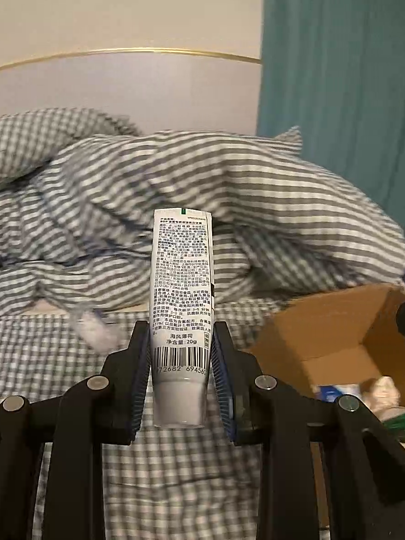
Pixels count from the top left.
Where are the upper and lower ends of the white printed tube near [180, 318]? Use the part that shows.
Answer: [181, 208] and [179, 428]
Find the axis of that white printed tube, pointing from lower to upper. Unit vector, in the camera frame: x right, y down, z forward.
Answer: [-0.03, -0.86, 0.51]
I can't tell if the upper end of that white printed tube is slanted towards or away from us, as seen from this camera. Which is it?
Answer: away
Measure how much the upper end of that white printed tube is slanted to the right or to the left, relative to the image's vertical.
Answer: 0 degrees
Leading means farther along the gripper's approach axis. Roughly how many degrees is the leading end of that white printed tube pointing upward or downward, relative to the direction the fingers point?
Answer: 42 degrees up
